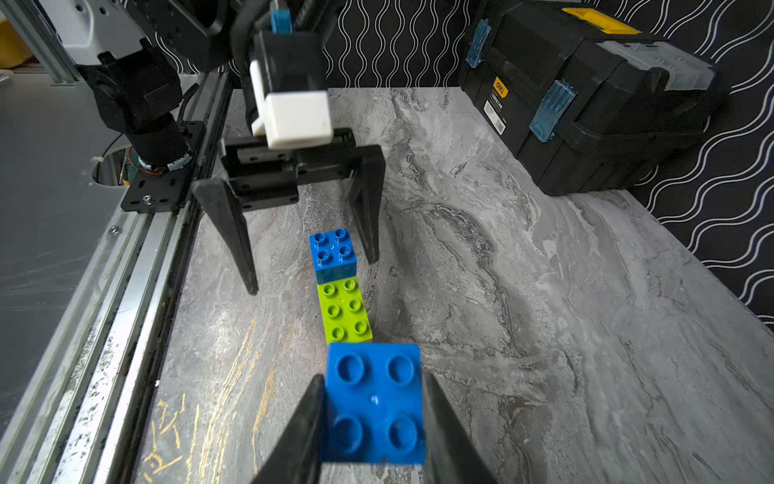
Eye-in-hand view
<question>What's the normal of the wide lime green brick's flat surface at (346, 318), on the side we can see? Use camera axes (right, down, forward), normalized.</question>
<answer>[0.17, -0.59, -0.79]</answer>
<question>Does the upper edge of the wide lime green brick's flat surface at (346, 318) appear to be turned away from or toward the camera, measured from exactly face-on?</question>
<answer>Away.</answer>
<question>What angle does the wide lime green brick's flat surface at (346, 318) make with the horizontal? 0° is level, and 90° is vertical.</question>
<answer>3°.</answer>
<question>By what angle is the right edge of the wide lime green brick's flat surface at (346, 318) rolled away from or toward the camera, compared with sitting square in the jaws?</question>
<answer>Away by 8°.</answer>
